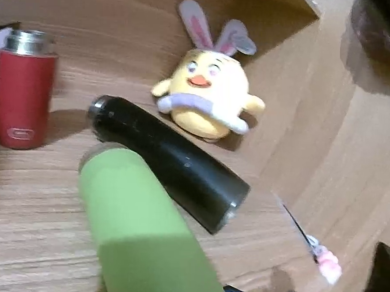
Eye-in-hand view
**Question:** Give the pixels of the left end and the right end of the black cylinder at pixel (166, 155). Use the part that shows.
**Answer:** (93, 101) and (232, 216)

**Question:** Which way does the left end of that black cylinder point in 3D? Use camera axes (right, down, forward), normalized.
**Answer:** [-0.75, -0.57, 0.32]

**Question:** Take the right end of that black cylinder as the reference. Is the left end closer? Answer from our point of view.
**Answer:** No.

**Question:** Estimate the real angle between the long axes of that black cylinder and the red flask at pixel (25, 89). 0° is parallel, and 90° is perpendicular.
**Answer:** 87 deg.

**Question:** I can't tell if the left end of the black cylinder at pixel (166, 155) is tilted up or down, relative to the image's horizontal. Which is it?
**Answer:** Up.

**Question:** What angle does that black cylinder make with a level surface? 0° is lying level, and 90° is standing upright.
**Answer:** 3 deg.

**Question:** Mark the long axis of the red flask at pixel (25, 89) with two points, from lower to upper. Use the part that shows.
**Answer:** (16, 148) and (35, 31)

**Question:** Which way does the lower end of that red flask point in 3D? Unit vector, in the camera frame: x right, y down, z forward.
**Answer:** [-0.45, 0.85, 0.26]

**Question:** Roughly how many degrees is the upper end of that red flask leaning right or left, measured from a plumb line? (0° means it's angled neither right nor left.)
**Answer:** 2 deg right.

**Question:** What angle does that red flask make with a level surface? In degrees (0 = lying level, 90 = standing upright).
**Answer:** 88 deg.

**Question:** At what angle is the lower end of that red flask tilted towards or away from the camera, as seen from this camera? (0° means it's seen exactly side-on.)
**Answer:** 16 deg away.

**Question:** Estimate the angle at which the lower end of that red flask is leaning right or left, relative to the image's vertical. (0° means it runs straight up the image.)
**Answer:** 9 deg left.

